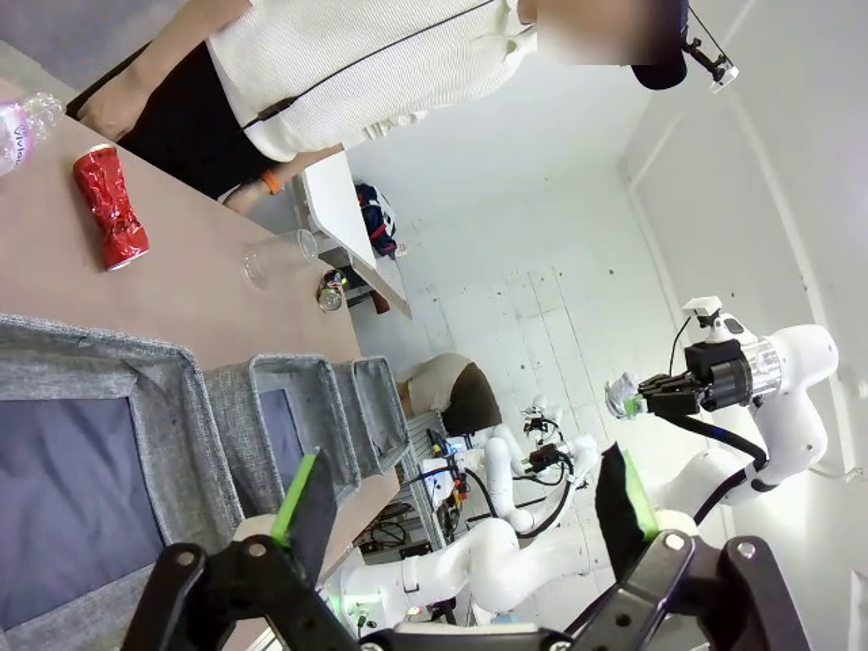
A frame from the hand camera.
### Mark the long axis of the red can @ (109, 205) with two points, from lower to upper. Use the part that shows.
(133, 261) and (88, 149)

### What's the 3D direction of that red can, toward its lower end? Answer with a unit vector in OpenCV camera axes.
[0.40, 0.88, 0.26]

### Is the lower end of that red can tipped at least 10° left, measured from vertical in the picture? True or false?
false

